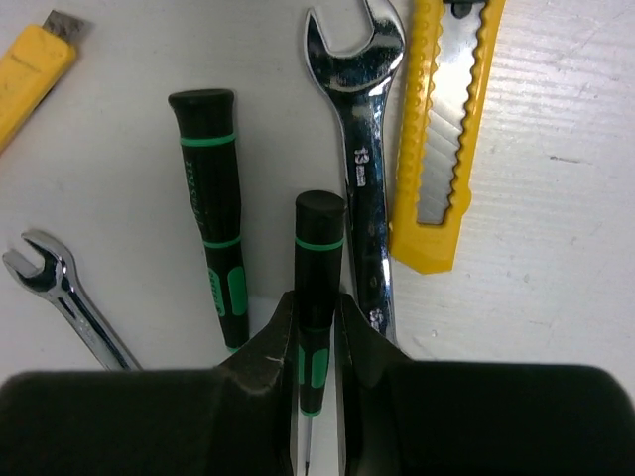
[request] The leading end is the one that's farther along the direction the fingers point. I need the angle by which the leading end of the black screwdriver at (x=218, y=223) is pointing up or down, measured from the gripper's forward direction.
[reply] Up by 68°.
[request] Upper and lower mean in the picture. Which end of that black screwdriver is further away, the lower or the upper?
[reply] The lower end.
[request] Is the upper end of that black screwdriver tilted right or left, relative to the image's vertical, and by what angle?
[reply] Left by 8°.
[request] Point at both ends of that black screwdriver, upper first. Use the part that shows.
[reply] (x=199, y=90) and (x=238, y=350)
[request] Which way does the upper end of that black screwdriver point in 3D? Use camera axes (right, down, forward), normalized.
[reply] x=-0.03, y=-0.90, z=-0.44
